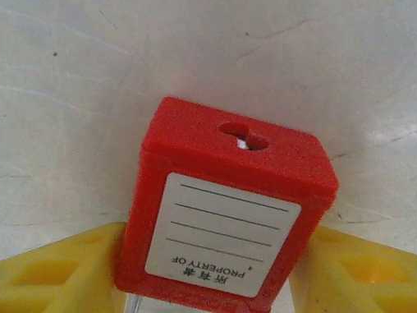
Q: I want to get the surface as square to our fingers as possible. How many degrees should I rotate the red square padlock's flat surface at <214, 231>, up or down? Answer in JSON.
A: {"turn": "down", "degrees": 1}
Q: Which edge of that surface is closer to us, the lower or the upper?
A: the upper edge
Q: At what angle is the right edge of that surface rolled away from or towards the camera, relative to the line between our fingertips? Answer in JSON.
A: {"direction": "towards", "degrees": 4}
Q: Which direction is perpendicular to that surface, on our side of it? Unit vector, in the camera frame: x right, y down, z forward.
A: (-0.06, 0.53, -0.85)
